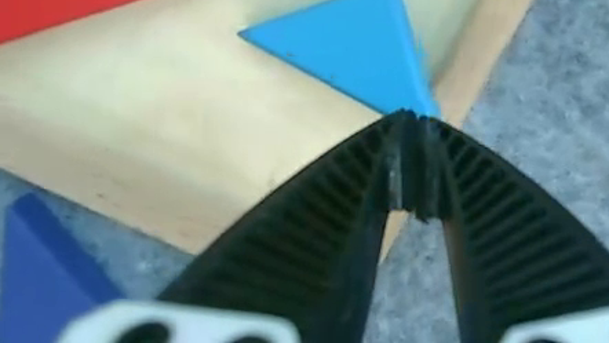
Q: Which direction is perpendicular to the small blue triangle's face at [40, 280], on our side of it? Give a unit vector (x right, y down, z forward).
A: x=-0.21, y=0.44, z=-0.88
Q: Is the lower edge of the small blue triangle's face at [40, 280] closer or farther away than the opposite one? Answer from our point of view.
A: Farther away
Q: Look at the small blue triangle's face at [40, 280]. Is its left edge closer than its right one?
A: No
